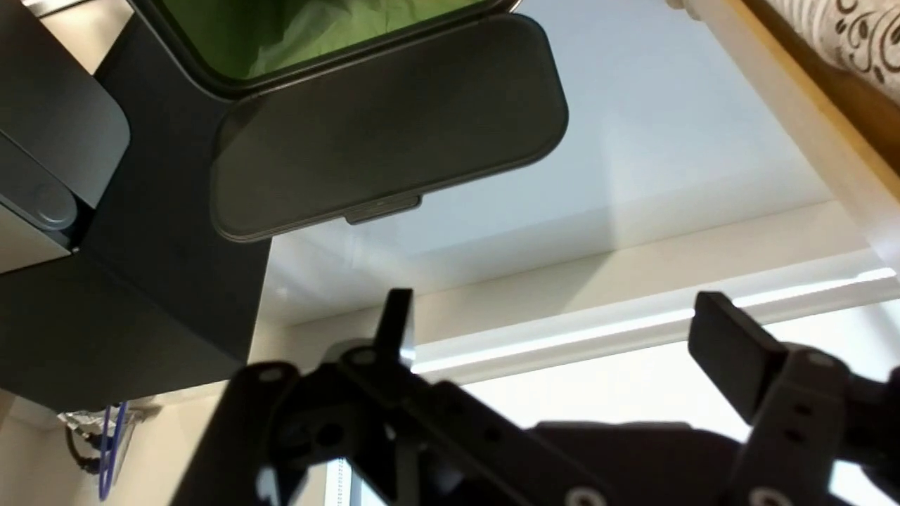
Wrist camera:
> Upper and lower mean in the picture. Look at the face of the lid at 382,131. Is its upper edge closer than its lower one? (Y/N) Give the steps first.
Normal (right, down, forward): (-0.26, -0.34, -0.90)
Result: N
